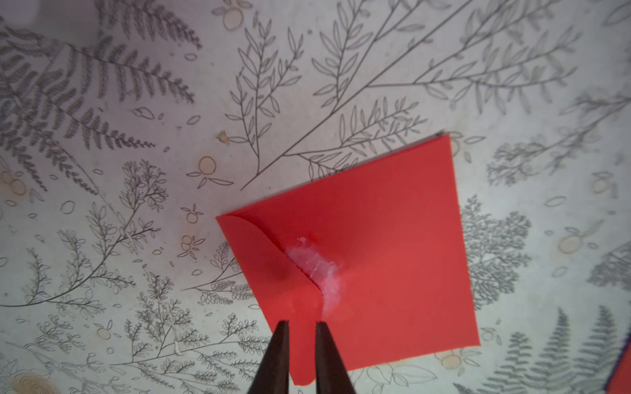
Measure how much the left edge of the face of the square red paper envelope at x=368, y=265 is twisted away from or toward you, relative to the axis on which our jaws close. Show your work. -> Normal (right, down, forward): x=-0.05, y=0.29, z=-0.95
Line between the fingertips: x=1.00, y=0.00, z=0.03
Result: 5 deg away
